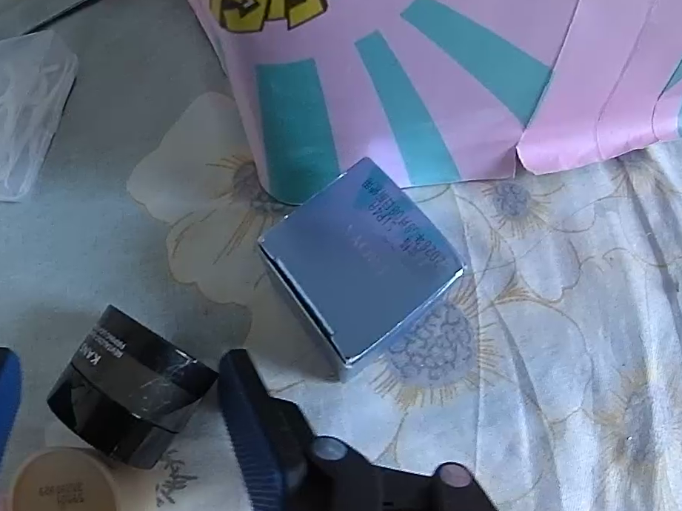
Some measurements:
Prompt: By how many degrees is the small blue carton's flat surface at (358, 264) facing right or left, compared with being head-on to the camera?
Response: right by 4°

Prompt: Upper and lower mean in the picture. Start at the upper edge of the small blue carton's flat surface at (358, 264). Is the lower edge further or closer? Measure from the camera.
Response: closer

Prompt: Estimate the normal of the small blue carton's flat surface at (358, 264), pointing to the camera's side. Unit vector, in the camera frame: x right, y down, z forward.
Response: (0.04, -0.35, -0.93)

